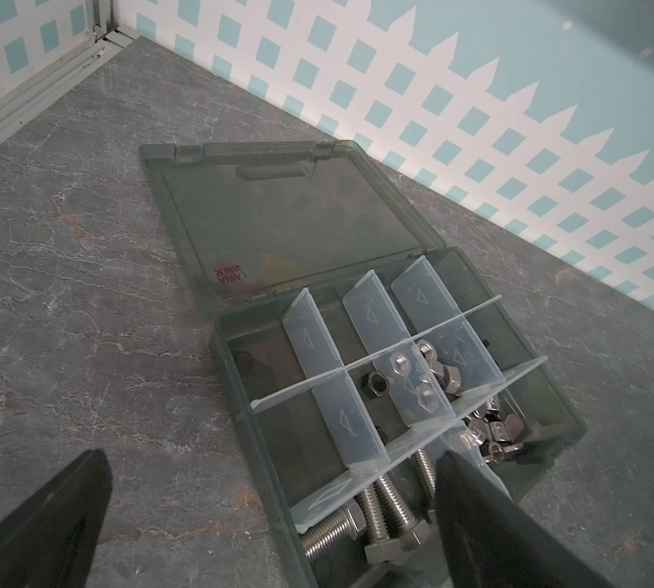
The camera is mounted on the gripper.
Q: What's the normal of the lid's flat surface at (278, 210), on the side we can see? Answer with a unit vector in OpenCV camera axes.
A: x=0.45, y=-0.48, z=-0.75
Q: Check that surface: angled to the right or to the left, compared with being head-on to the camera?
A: right
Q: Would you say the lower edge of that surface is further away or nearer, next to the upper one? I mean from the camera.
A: nearer
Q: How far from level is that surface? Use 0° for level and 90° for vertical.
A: 0 degrees
